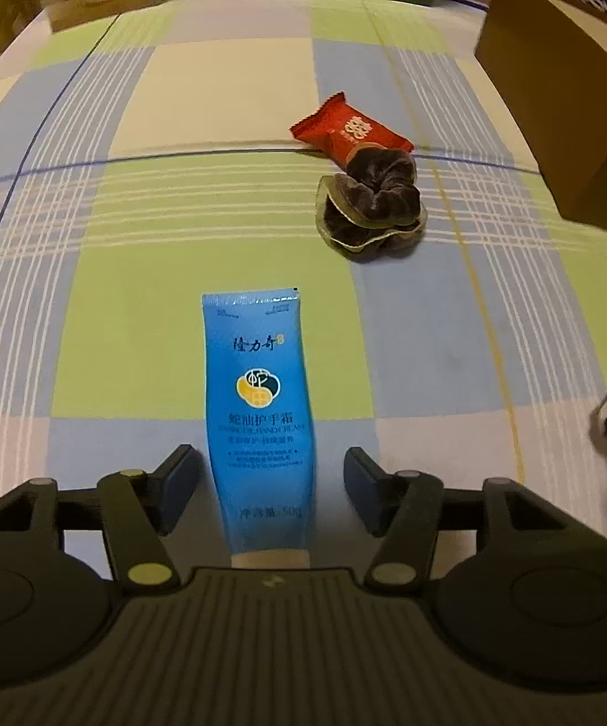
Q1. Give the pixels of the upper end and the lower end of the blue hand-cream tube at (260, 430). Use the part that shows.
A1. (251, 290) and (271, 569)

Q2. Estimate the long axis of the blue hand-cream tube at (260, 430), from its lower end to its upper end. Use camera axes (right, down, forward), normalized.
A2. (-0.09, -0.98, 0.19)

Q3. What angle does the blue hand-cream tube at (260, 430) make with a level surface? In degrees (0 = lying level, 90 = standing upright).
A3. 9°

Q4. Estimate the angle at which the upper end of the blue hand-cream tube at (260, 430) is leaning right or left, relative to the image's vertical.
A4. Left by 4°

